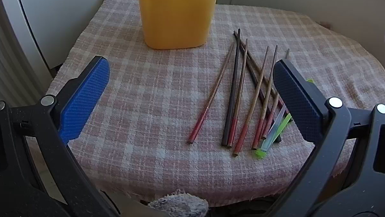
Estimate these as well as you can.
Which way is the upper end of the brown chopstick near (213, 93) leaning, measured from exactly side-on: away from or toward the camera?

Away.

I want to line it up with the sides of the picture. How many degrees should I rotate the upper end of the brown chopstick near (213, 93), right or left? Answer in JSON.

{"turn": "left", "degrees": 24}

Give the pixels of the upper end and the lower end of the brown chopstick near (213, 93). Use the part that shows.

(234, 40) and (189, 143)

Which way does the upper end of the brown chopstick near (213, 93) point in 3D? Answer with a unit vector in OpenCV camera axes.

[0.38, -0.77, 0.51]

